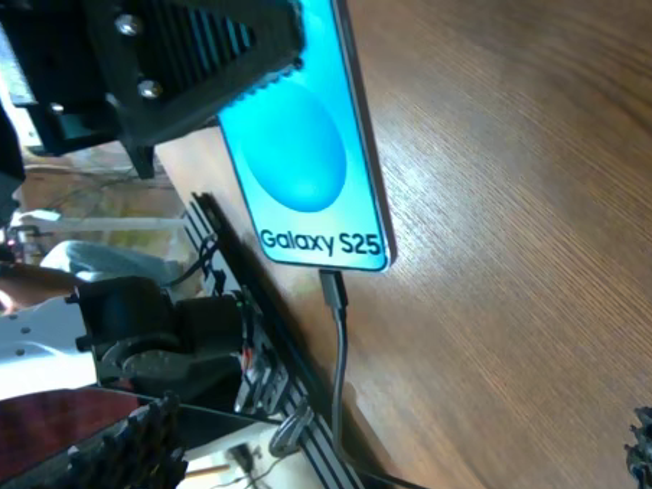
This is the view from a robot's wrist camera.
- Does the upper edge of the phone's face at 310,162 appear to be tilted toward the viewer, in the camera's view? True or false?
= True
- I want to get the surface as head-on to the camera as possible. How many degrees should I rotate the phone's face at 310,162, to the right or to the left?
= Turn it right by 39°
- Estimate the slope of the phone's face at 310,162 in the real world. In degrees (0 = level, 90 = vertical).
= 27°
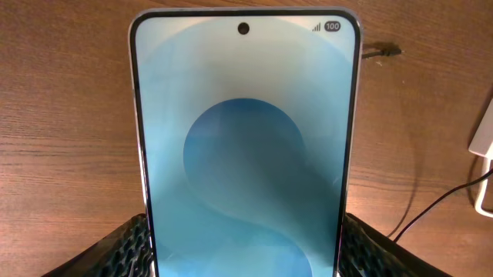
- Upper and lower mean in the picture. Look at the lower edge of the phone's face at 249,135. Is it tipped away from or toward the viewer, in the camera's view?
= Away
